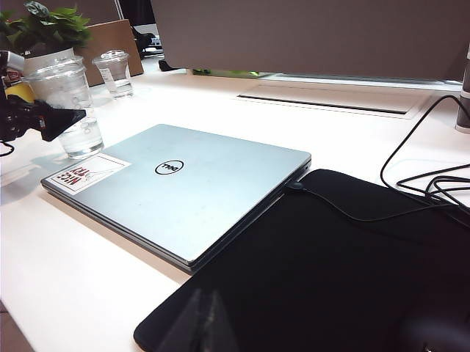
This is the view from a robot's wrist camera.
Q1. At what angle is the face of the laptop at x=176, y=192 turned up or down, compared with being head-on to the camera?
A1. 58 degrees up

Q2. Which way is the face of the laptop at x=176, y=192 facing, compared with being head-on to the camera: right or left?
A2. Left

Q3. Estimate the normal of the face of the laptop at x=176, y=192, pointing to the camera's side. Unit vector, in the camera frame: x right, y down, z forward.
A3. (-0.15, -0.85, -0.51)

